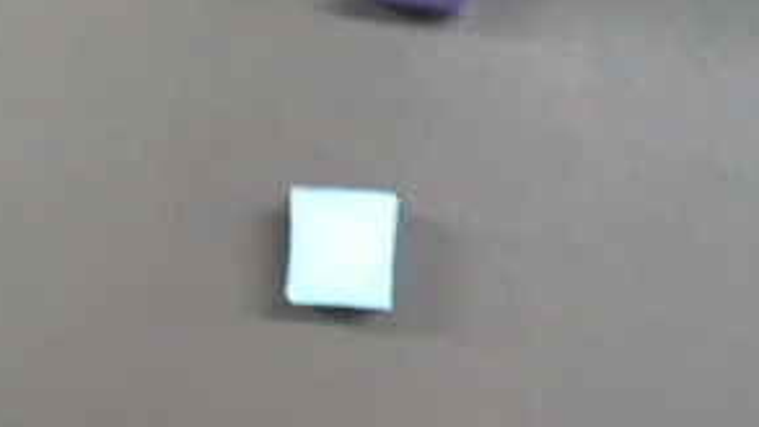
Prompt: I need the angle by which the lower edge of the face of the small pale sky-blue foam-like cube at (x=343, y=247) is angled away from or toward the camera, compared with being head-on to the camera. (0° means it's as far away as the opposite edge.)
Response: 2 degrees toward

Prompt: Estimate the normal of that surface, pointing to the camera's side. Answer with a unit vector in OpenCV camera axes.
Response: x=0.03, y=-0.07, z=-1.00

